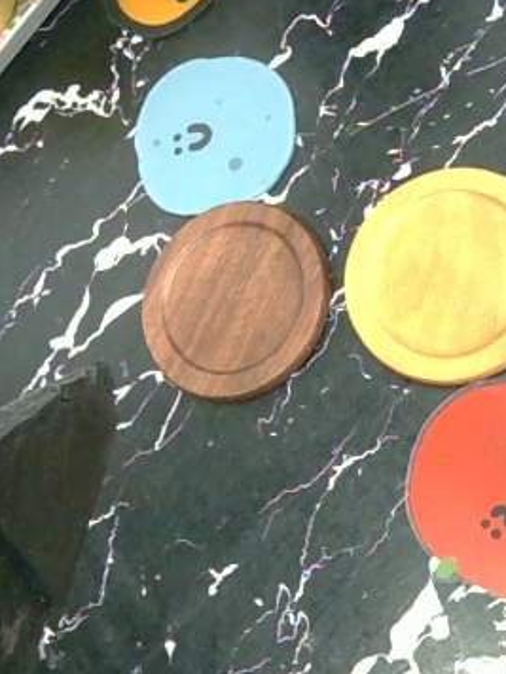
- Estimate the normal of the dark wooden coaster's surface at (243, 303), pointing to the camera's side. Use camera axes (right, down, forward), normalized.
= [-0.46, -0.23, -0.86]
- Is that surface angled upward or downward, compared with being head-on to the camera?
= Up.
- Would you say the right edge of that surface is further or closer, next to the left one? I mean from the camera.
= Closer.
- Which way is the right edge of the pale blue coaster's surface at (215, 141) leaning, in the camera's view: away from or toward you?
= Toward.
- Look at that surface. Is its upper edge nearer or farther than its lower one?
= Farther.
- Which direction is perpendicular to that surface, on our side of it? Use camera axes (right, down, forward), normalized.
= [-0.45, -0.23, -0.87]
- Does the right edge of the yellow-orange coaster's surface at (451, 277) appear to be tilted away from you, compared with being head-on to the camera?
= No.
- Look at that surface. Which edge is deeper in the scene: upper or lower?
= Upper.
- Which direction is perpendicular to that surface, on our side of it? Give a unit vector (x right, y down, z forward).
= [-0.45, -0.23, -0.86]
